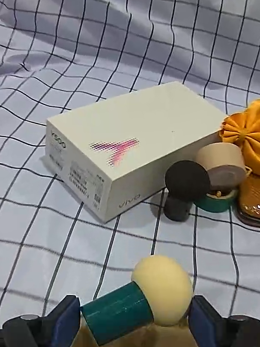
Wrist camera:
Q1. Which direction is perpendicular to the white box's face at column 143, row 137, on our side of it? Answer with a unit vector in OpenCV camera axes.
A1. (0.19, -0.71, -0.68)

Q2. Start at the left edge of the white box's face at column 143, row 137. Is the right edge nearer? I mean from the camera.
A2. no

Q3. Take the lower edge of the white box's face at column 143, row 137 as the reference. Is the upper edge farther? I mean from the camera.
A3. yes

